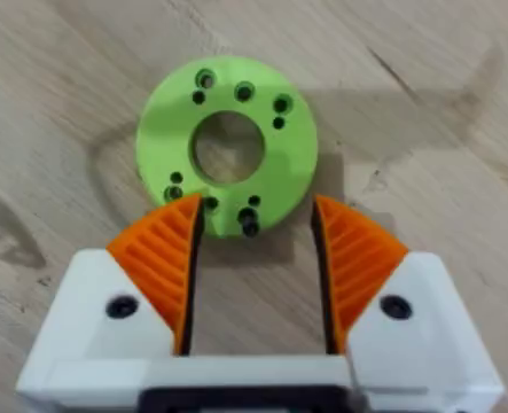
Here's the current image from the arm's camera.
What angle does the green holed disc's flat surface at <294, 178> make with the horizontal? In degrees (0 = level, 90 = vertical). 2 deg
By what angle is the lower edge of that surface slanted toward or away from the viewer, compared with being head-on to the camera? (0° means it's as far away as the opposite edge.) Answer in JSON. {"direction": "away", "degrees": 6}
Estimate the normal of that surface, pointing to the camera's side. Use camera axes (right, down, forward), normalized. [0.04, 0.17, -0.98]
